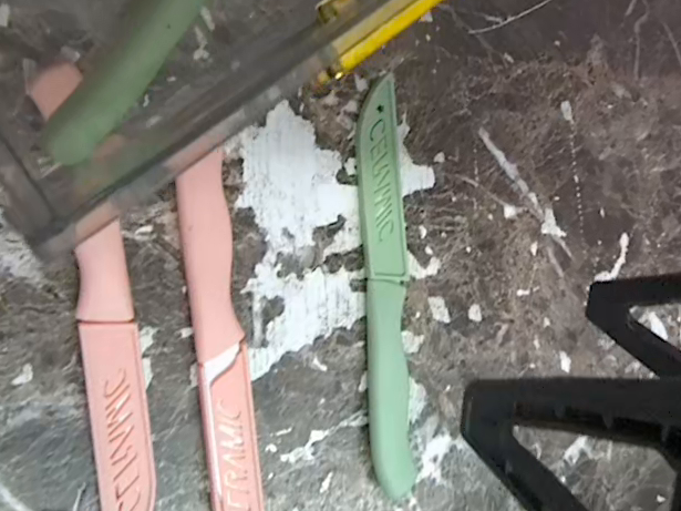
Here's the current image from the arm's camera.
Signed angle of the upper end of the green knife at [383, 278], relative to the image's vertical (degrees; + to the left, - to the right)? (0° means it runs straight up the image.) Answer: 2
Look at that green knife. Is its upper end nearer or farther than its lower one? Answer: nearer
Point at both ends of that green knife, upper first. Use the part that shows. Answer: [375, 75] and [391, 500]
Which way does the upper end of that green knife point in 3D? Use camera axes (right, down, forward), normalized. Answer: [-0.05, -0.99, -0.12]
